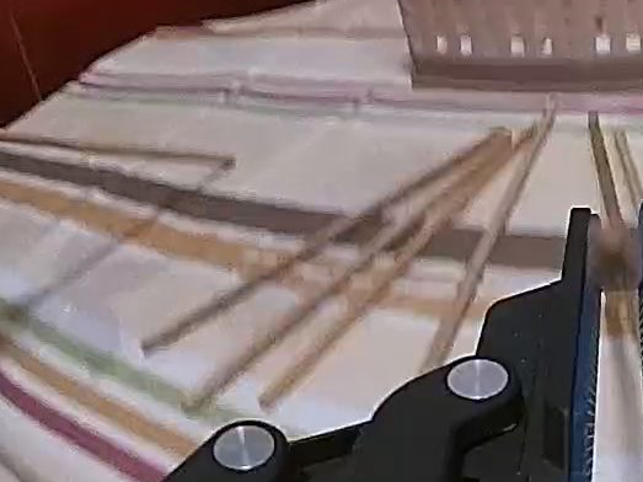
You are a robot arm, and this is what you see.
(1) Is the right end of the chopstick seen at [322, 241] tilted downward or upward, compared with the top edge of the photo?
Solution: Upward.
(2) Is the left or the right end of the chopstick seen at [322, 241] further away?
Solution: The right end.
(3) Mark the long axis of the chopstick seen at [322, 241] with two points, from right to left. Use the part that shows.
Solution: [504, 130] and [142, 348]
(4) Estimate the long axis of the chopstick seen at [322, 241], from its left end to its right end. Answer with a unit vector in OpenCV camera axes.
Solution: (0.83, -0.50, 0.26)
